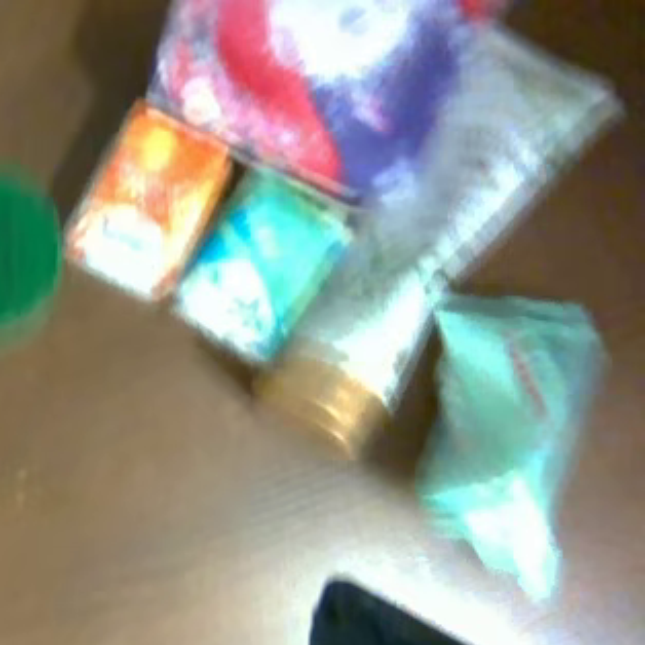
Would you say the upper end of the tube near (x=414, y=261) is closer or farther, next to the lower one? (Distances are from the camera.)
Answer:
farther
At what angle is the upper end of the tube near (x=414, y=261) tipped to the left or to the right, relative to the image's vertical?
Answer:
36° to the right
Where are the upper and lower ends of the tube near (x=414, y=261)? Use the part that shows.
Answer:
(x=571, y=48) and (x=294, y=426)
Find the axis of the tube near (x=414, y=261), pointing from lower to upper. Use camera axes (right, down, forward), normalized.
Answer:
x=0.51, y=-0.79, z=0.35
